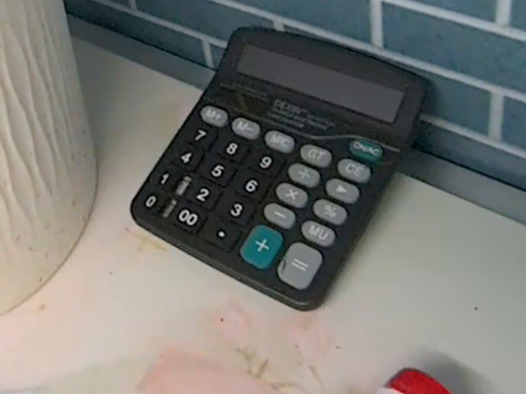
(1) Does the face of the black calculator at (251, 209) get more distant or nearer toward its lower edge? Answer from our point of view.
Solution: nearer
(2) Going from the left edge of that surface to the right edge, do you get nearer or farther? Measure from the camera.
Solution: nearer
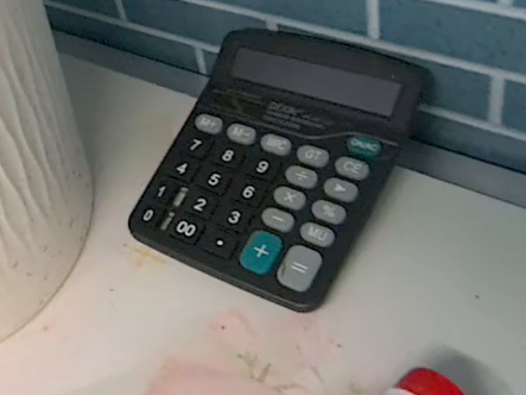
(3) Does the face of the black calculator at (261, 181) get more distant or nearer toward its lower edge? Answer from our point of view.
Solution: nearer
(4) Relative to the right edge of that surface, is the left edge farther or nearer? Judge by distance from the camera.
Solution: farther
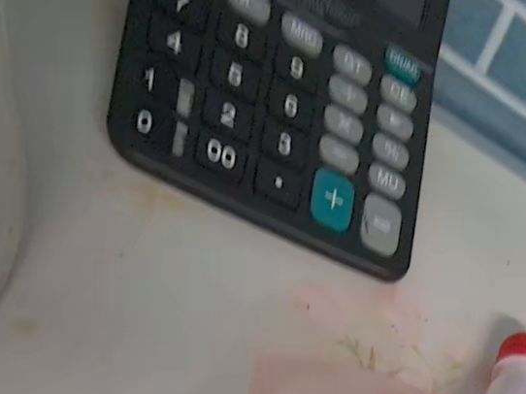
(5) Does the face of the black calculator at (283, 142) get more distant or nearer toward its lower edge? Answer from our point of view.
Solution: nearer
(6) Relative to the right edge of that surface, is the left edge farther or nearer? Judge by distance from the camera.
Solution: nearer
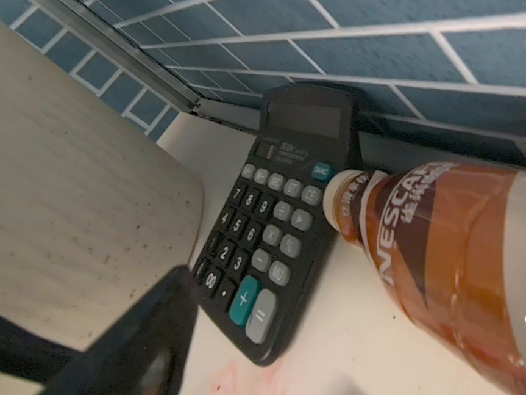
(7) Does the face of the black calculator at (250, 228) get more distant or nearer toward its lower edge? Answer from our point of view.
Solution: nearer
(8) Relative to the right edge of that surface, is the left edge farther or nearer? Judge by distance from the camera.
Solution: farther
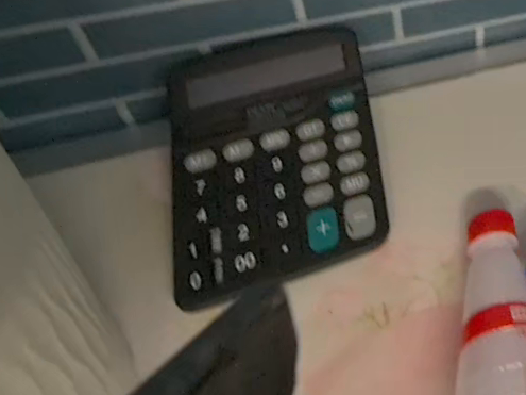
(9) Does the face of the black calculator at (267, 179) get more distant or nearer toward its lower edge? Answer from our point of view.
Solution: nearer
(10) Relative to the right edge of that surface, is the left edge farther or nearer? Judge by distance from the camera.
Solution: farther
